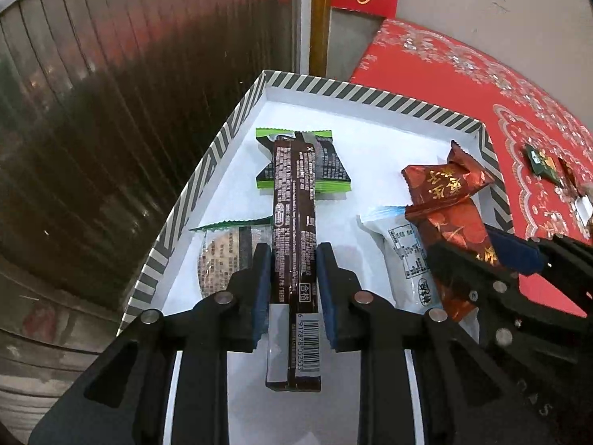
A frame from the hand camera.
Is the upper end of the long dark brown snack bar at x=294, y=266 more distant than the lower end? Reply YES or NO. YES
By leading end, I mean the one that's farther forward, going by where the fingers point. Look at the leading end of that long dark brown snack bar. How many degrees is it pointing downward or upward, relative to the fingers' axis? 45° up.
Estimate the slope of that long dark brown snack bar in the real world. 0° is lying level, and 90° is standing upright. 5°.
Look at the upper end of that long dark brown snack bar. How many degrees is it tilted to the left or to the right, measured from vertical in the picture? 1° left.
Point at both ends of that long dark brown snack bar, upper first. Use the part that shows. x=291, y=139 and x=296, y=391
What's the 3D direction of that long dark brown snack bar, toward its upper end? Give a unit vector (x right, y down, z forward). [-0.02, -0.93, 0.37]
